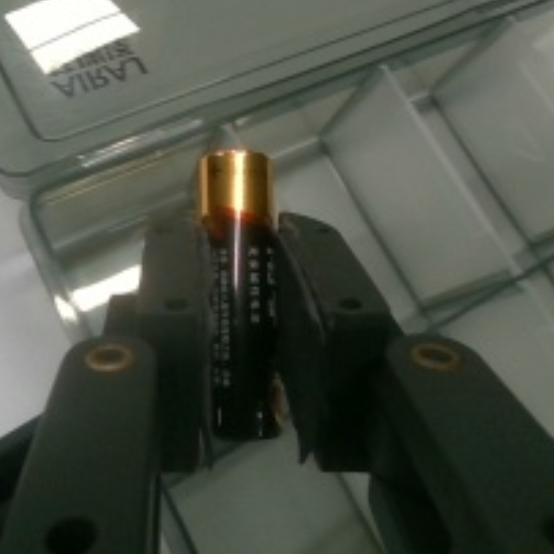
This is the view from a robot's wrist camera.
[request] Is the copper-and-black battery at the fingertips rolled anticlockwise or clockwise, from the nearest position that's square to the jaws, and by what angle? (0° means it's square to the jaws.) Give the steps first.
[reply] Ends: upper [238, 150]; lower [245, 438]
Axis, lower to upper (right, down, forward): [-0.03, -0.99, 0.13]
Fingers: [-0.15, -0.38, 0.91]
Result: 0°
